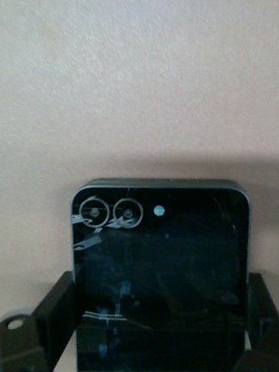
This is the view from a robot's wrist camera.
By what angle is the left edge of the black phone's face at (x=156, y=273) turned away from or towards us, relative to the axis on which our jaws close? 1° away
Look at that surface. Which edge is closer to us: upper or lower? upper
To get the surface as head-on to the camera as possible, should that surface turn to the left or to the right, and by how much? turn it 6° right
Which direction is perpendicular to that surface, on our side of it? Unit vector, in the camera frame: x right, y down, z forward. [-0.15, 0.18, -0.97]
